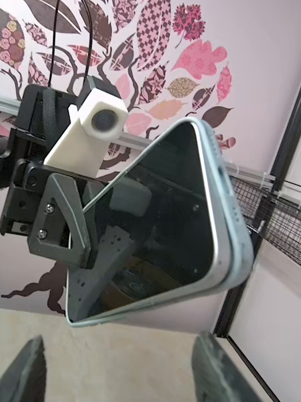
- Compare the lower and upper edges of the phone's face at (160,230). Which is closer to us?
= Lower.
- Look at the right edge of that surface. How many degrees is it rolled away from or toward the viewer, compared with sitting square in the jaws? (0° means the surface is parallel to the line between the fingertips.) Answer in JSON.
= {"direction": "toward", "degrees": 62}
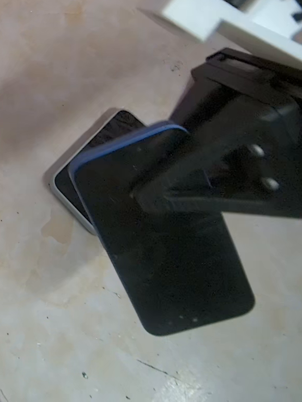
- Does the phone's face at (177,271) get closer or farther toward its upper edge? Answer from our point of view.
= Closer.
